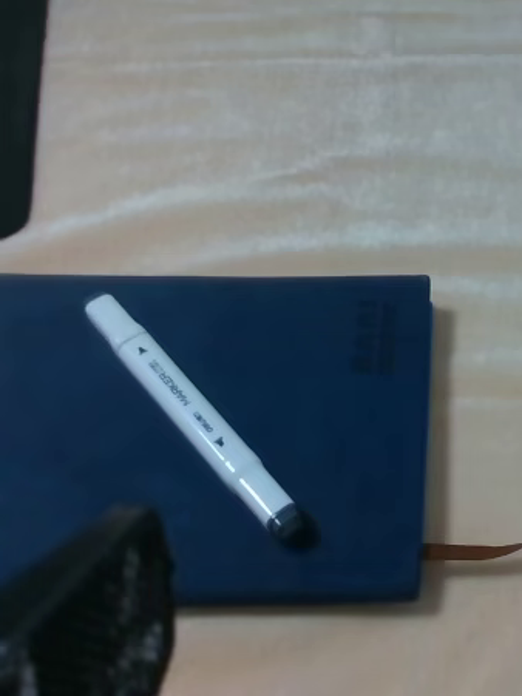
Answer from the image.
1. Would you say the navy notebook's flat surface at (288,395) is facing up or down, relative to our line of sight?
Up
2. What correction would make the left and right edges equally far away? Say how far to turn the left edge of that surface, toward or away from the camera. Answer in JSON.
{"turn": "toward", "degrees": 12}
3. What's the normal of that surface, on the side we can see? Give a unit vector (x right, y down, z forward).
(-0.20, -0.57, -0.80)
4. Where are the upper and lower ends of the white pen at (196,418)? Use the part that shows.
(92,299) and (295,533)
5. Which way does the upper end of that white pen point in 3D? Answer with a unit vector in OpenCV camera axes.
(-0.55, -0.60, 0.58)
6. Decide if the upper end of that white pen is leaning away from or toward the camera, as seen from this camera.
Away
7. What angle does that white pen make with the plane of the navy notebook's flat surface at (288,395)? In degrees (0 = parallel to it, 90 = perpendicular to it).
1°
